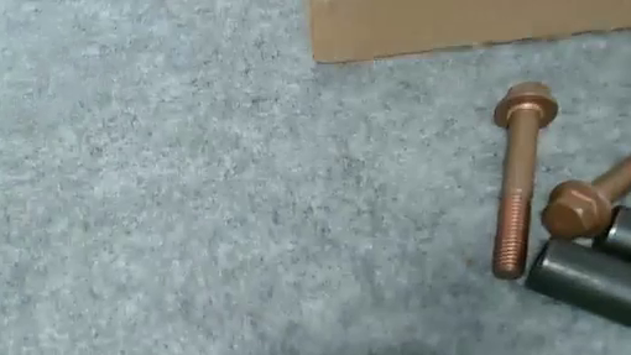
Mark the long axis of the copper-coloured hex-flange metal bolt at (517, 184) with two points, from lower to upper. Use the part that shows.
(509, 279) and (526, 82)
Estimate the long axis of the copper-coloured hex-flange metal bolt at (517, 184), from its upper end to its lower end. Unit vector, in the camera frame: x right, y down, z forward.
x=-0.19, y=0.80, z=-0.57
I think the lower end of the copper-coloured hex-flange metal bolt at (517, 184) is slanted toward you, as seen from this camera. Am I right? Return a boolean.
True
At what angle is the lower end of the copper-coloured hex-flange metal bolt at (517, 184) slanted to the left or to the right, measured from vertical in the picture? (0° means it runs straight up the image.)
5 degrees left
